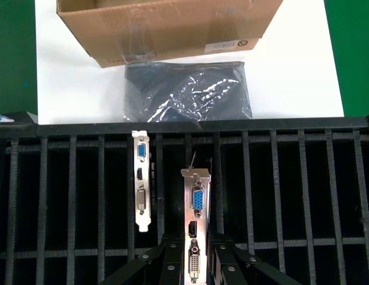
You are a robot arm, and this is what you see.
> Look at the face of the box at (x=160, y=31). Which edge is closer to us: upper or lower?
The upper edge
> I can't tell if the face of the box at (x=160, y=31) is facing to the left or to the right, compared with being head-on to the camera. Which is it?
To the right
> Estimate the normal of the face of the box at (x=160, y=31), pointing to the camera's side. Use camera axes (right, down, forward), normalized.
[0.14, 0.98, -0.11]
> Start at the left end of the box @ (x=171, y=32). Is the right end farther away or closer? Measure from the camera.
Farther away
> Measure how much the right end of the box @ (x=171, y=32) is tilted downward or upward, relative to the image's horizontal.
3° upward
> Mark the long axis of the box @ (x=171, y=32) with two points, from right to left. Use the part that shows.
(x=278, y=28) and (x=62, y=38)
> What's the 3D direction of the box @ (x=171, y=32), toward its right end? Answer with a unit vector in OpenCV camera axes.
[0.98, -0.12, 0.16]
